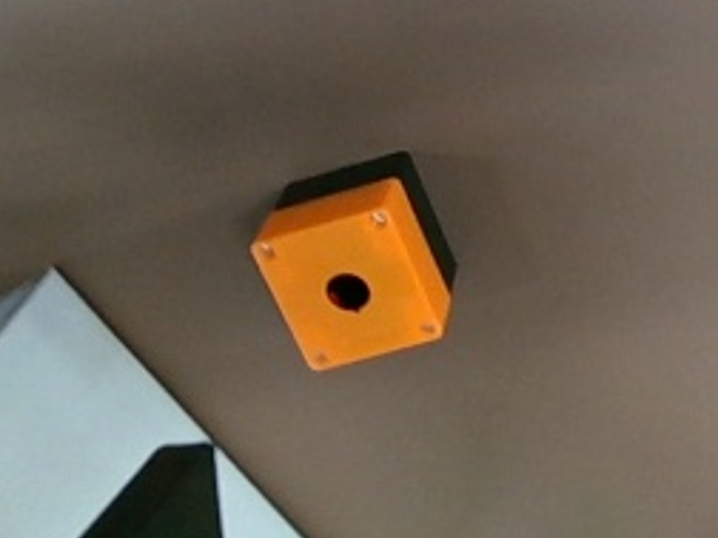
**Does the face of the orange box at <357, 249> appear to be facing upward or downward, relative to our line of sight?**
down

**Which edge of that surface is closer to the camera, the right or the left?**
right

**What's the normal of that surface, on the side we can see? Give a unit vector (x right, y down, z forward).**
x=-0.19, y=0.53, z=-0.82

